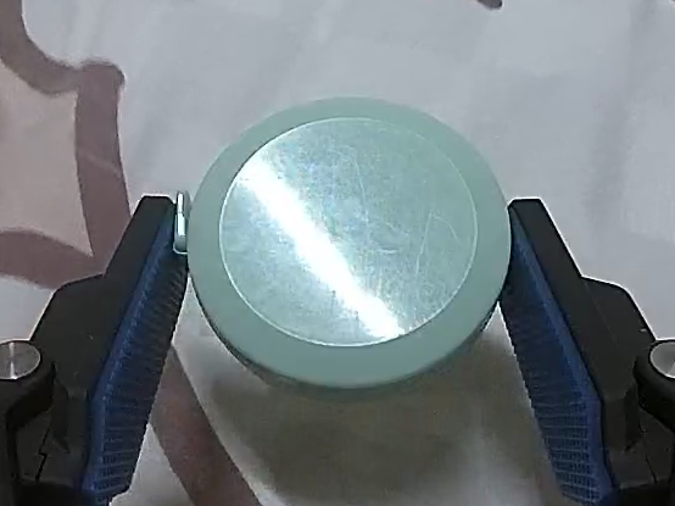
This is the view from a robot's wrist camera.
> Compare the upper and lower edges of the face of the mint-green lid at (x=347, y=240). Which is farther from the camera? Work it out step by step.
Normal (right, down, forward): (-0.06, -0.44, -0.90)
Result: the upper edge
